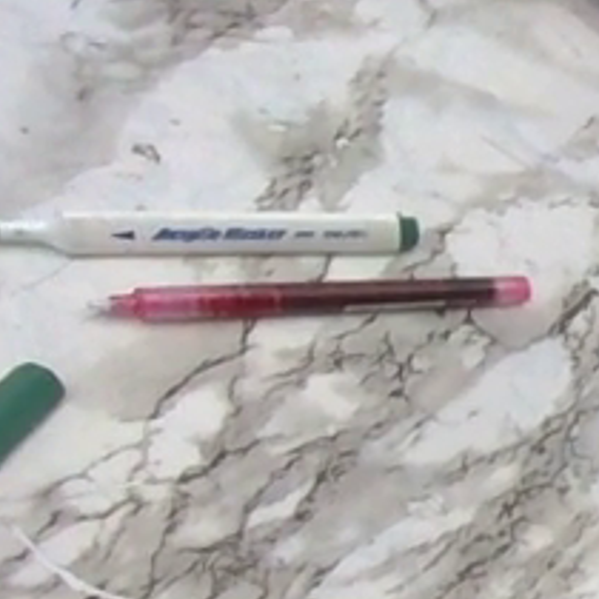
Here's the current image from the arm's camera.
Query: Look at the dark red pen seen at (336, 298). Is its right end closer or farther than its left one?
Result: Farther
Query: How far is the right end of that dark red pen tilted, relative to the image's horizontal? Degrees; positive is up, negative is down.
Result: 2
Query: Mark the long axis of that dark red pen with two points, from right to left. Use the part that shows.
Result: (530, 291) and (108, 305)
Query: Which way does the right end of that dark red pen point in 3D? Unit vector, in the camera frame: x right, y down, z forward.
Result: (0.95, -0.09, 0.28)
